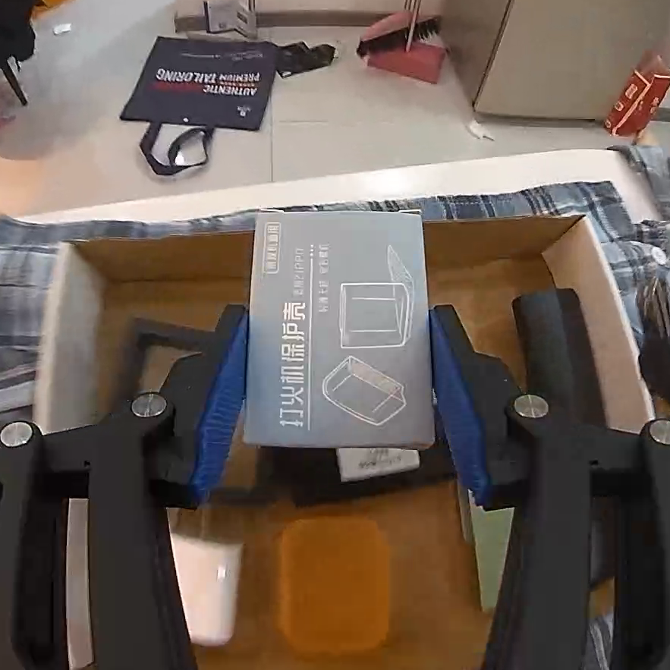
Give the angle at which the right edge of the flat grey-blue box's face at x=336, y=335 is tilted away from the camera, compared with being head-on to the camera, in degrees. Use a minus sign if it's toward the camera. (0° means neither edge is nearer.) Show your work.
Normal (right, down, forward): x=0.03, y=-0.15, z=-0.99
Result: 2
